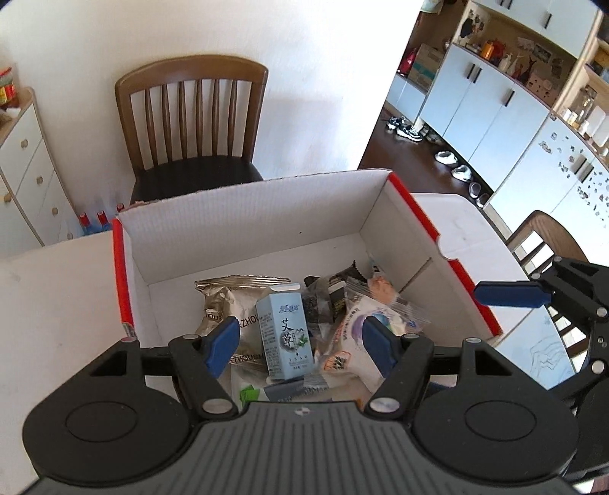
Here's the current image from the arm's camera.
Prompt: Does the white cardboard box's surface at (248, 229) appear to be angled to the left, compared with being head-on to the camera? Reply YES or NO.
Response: NO

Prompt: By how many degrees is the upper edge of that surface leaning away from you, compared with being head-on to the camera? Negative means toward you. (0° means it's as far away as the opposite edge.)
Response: -50

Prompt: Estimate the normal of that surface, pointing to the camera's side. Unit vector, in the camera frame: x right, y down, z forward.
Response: (0.41, 0.76, -0.50)

